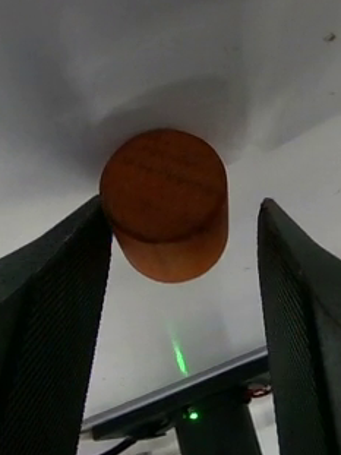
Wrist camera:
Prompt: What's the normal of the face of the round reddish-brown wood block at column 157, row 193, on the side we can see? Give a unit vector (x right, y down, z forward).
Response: x=-0.03, y=-0.12, z=-0.99

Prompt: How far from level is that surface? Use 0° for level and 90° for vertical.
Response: 74°

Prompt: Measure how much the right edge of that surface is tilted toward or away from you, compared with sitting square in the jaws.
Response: 2° away from me

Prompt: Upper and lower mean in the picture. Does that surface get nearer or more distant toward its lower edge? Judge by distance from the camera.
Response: nearer

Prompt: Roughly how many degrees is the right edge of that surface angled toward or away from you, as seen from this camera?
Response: 3° toward me

